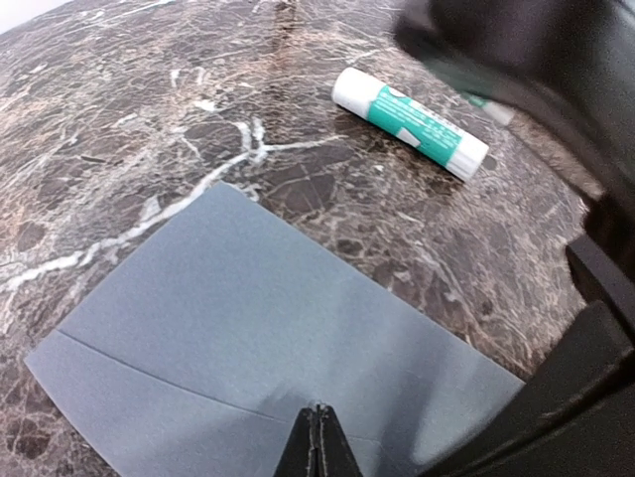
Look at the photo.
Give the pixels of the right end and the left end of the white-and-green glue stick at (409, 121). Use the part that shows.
(477, 168) and (338, 78)
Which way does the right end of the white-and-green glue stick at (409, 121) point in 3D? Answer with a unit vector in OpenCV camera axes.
x=0.78, y=0.60, z=-0.19
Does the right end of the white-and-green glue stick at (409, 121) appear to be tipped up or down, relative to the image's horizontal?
Down.
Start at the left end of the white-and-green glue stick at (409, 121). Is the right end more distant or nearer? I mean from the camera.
Nearer.
